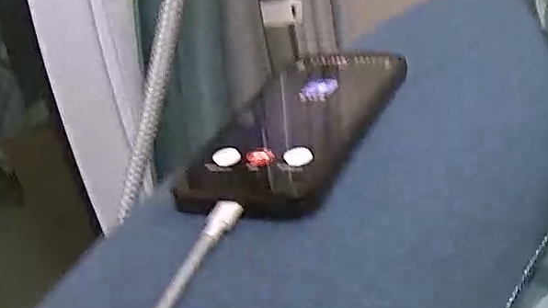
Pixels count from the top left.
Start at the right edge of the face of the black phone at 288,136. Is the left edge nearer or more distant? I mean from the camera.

more distant

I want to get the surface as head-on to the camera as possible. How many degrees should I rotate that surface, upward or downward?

turn it 62° down

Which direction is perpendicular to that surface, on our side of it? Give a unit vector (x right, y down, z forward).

x=-0.16, y=-0.86, z=-0.48

